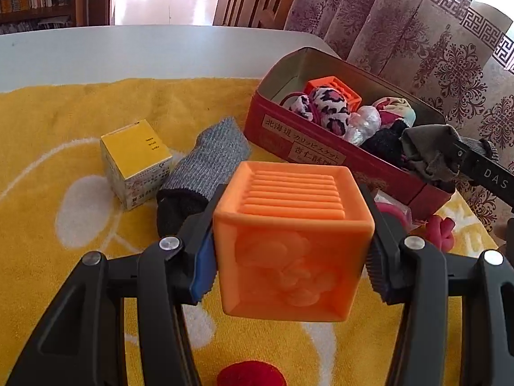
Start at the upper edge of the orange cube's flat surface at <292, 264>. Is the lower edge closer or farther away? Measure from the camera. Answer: farther away
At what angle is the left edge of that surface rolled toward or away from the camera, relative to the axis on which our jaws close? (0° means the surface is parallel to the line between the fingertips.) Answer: 0°
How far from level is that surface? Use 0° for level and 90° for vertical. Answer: 61°
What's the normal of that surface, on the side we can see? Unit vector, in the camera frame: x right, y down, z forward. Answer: (-0.11, 0.41, -0.91)
